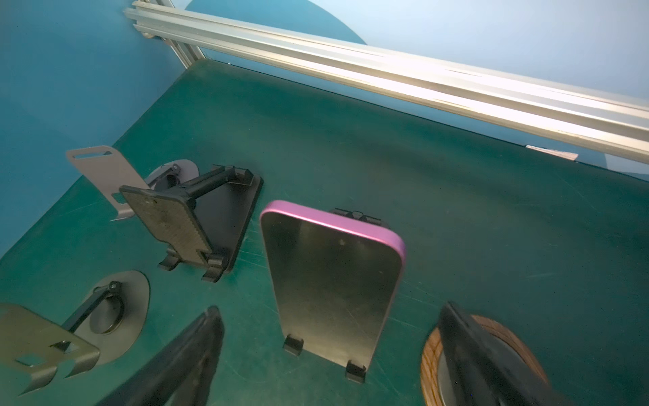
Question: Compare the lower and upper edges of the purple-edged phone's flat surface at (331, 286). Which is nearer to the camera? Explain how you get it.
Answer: Normal (right, down, forward): [-0.31, 0.62, -0.73]
Result: Upper.

